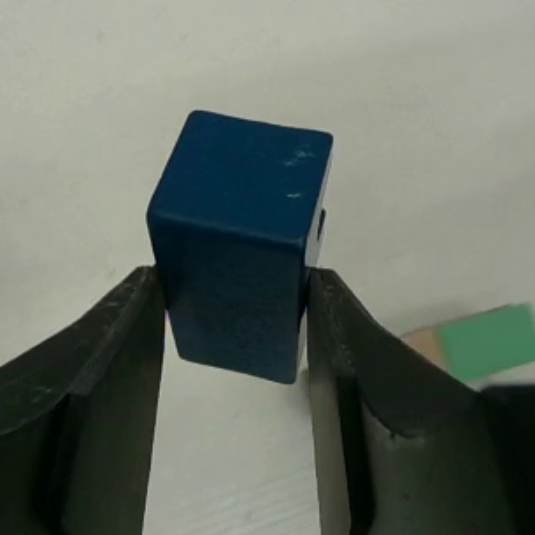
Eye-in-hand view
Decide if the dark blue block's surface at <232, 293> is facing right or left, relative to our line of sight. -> Left.
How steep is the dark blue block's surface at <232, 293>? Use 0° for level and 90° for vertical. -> 77 deg.
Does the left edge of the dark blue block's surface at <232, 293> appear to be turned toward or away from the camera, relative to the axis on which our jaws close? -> Away from the camera.
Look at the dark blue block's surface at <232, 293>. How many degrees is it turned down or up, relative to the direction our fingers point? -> Down by 6 deg.
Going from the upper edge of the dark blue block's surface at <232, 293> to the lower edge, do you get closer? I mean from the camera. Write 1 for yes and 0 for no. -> 0
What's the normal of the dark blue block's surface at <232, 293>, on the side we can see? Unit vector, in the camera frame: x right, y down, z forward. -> (-0.25, 0.84, -0.49)
